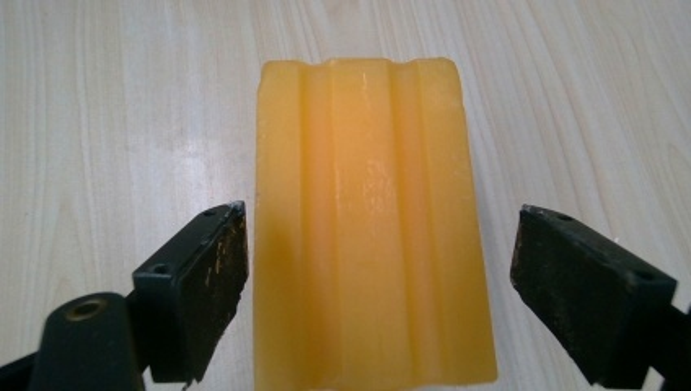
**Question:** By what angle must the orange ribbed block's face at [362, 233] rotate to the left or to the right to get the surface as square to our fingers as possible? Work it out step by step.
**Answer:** Normal (right, down, forward): [0.00, -0.24, -0.97]
Fingers: [-0.01, -0.31, 0.95]
Result: turn it 1° right

